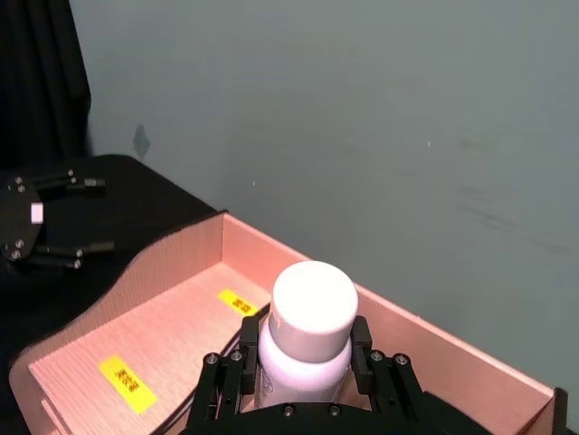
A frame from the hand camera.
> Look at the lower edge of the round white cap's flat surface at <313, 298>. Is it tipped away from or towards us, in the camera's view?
towards
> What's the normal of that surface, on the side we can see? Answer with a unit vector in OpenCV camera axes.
[0.07, -0.79, -0.61]
